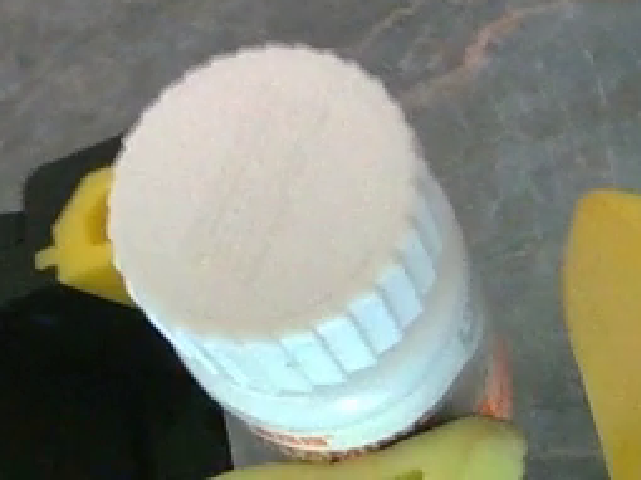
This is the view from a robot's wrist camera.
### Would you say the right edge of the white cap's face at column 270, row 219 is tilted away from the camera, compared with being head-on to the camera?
nope

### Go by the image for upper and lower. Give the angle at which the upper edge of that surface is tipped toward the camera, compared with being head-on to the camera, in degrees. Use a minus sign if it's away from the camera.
-24

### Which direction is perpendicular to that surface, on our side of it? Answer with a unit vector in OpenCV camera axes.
(-0.22, -0.38, -0.90)

